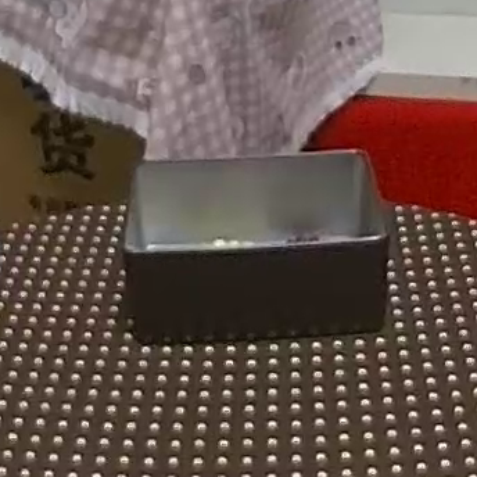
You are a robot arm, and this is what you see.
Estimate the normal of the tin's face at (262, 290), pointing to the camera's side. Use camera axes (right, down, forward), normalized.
(0.04, 0.57, -0.82)
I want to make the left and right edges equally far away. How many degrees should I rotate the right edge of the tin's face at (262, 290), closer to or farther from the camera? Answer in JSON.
{"turn": "closer", "degrees": 5}
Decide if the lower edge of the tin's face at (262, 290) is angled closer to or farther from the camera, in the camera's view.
farther
